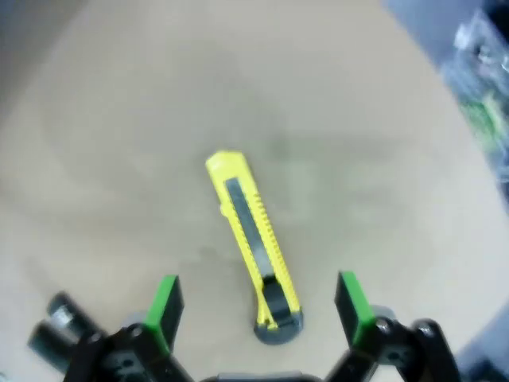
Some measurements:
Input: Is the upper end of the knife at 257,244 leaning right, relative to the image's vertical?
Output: nope
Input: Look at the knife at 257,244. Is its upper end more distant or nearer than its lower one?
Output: nearer
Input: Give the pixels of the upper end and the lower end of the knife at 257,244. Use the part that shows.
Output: 223,149 and 293,339
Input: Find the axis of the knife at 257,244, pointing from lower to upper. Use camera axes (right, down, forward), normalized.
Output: (-0.33, -0.93, -0.17)
